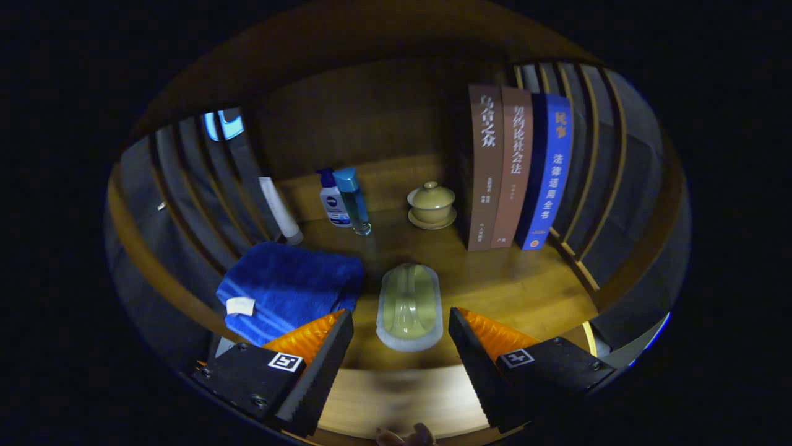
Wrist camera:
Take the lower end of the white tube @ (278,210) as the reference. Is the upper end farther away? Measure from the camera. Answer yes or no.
no
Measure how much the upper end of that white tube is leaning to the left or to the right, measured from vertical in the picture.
27 degrees left
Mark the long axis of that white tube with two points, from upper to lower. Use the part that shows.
(262,175) and (298,243)
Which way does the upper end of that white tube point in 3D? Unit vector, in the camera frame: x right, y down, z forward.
[-0.12, -0.80, -0.58]
